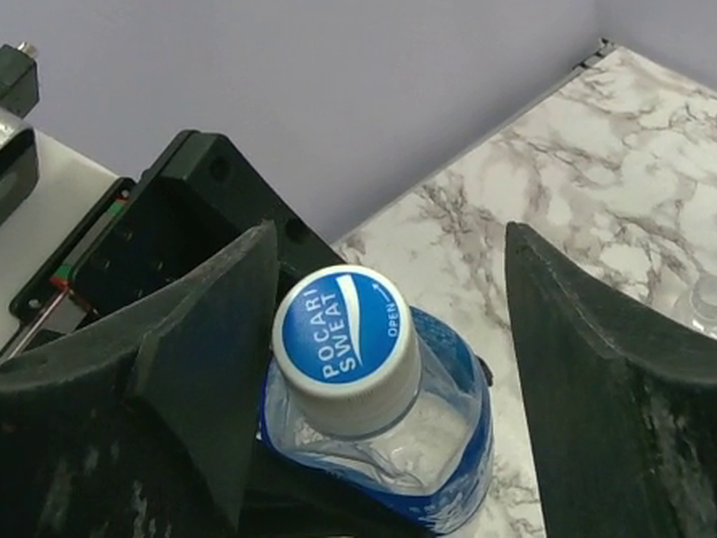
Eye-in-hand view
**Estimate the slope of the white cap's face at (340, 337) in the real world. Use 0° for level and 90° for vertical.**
14°.

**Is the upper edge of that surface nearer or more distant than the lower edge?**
More distant.

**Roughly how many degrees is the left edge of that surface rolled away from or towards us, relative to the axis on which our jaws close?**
Away by 3°.

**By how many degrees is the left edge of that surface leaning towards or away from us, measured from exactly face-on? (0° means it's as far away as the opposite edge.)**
Away by 10°.

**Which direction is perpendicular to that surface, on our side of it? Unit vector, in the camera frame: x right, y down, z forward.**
x=-0.14, y=-0.47, z=-0.87

